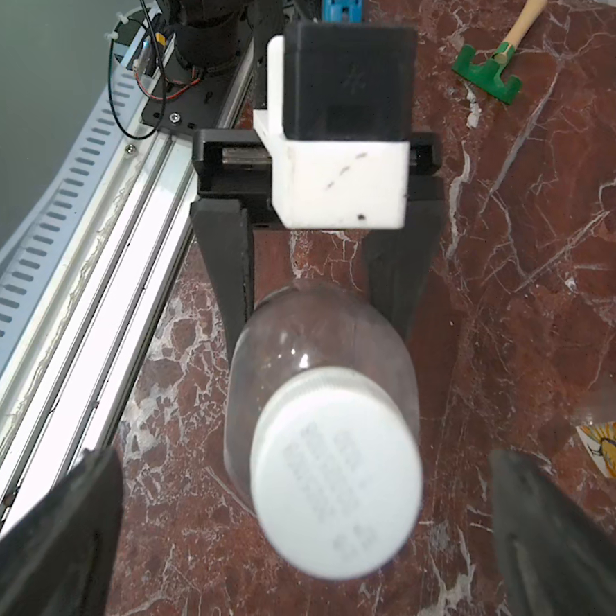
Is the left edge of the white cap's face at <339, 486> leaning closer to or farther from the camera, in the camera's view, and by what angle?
Closer by 5 degrees.
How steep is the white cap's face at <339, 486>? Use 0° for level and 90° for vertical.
24 degrees.
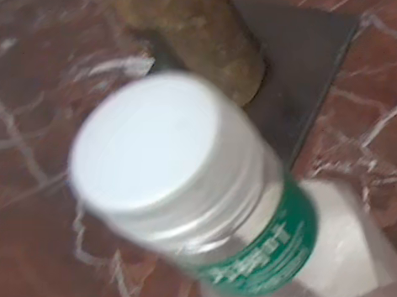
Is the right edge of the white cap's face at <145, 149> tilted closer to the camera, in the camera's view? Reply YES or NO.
YES
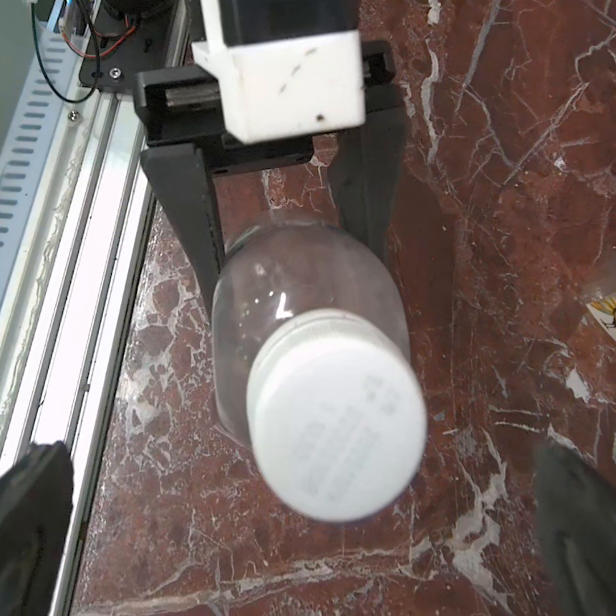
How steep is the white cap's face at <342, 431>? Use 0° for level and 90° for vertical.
28 degrees.
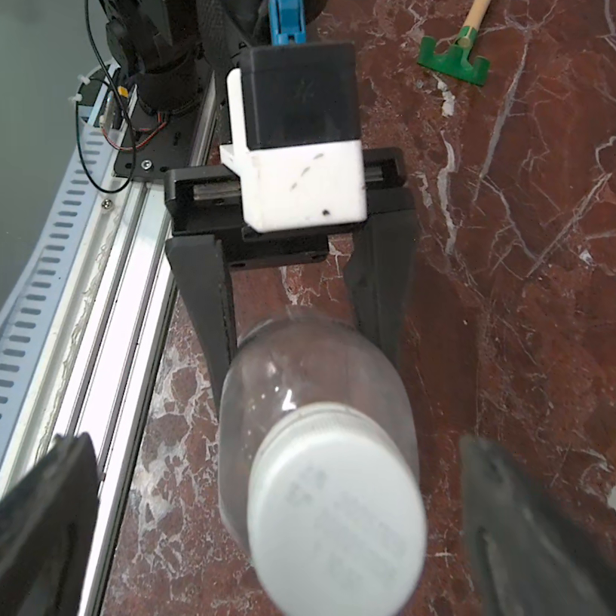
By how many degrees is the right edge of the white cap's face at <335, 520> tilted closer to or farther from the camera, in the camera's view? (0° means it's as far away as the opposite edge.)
Farther by 6 degrees.
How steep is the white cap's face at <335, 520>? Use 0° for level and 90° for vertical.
24 degrees.
